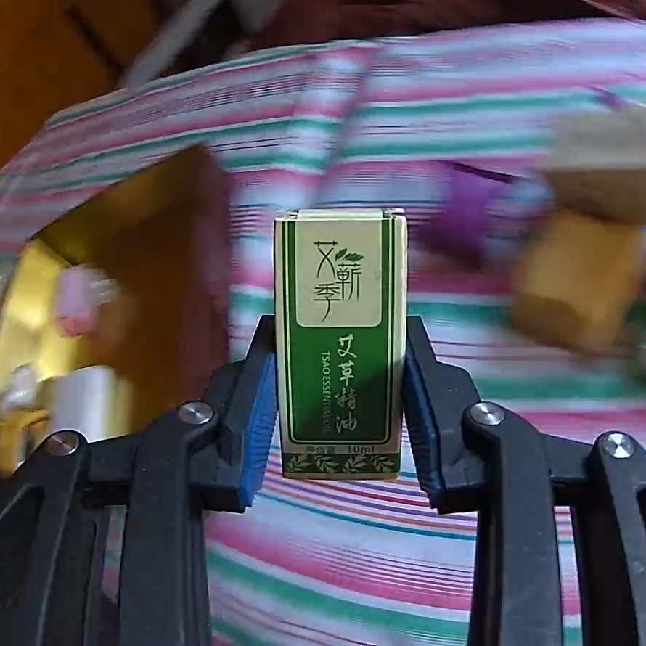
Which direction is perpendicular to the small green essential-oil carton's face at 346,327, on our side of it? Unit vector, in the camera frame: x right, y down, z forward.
(-0.09, 0.22, -0.97)
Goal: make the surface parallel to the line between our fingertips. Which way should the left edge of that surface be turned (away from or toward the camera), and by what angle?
turn it 3 deg toward the camera
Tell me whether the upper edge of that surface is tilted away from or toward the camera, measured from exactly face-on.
toward
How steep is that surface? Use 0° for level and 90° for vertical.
42 deg
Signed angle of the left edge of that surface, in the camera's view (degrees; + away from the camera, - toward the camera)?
2
